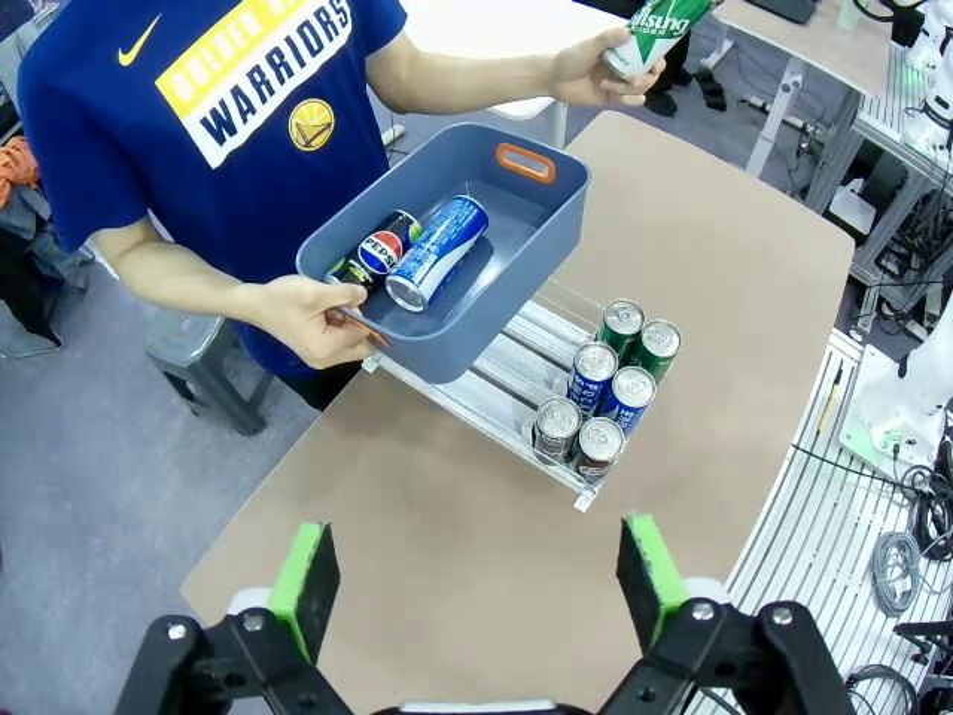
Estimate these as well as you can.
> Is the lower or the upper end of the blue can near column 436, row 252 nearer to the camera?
Lower
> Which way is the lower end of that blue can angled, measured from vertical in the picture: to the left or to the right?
Left
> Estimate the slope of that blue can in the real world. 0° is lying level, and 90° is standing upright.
1 degree
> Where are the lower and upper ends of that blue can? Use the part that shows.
column 397, row 303 and column 476, row 202
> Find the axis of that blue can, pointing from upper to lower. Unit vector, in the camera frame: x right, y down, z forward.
(-0.51, 0.77, -0.38)
